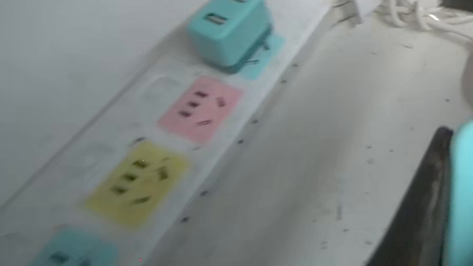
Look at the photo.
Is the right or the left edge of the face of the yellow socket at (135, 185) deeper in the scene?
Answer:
Left
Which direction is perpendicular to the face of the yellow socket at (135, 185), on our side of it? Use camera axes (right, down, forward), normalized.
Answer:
(-0.25, -0.33, -0.91)
